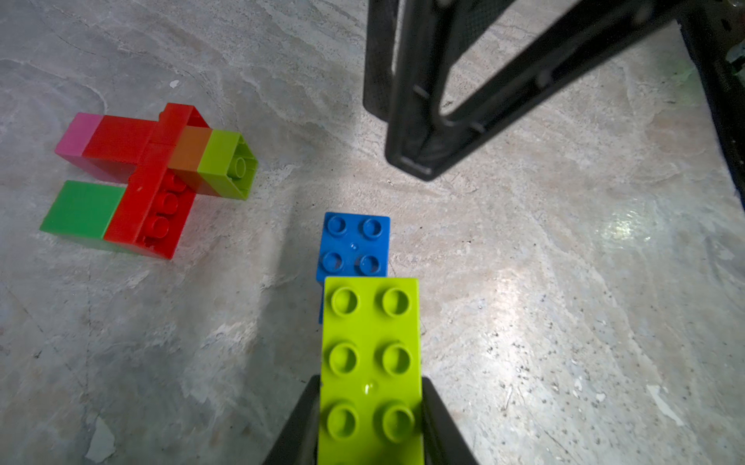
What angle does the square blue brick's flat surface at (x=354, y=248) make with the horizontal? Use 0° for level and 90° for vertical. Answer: 4°.
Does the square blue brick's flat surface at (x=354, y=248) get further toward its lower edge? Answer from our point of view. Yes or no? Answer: No.
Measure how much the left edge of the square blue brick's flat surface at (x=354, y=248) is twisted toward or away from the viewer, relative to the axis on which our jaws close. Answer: 1° toward.
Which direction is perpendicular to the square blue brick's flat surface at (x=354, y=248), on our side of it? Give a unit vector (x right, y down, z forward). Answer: x=0.04, y=-0.29, z=-0.96
